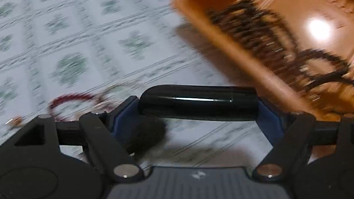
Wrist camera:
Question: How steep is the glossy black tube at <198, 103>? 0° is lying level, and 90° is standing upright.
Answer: 7°

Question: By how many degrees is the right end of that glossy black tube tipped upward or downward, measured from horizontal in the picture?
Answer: Downward by 2°

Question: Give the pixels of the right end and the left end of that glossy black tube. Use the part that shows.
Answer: <259, 104> and <138, 99>

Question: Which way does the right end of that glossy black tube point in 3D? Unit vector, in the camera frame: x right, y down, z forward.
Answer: x=0.99, y=0.05, z=-0.15

